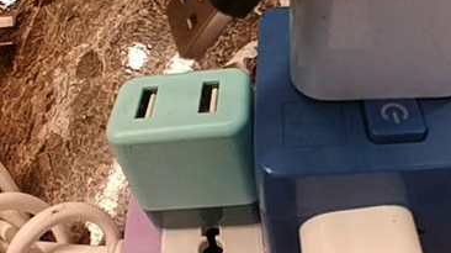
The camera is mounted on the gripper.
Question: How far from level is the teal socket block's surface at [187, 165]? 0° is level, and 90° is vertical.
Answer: 65°

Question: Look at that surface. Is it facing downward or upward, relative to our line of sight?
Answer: Down

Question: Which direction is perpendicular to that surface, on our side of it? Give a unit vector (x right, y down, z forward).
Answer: (-0.07, 0.65, -0.76)

